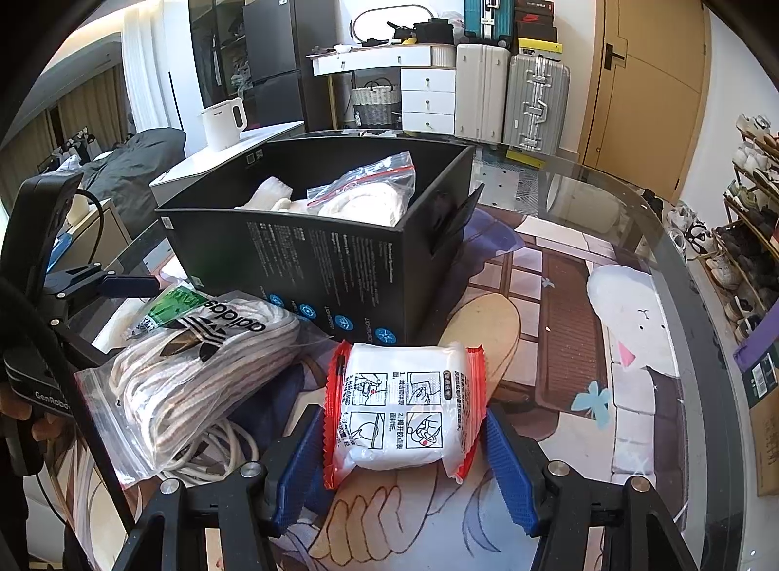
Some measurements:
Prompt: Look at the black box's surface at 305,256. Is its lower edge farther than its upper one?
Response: yep

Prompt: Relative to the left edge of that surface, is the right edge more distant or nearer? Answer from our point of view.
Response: nearer

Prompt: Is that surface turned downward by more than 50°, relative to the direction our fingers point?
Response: nope

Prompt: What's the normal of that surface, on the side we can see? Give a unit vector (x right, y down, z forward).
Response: [-0.39, 0.63, -0.67]

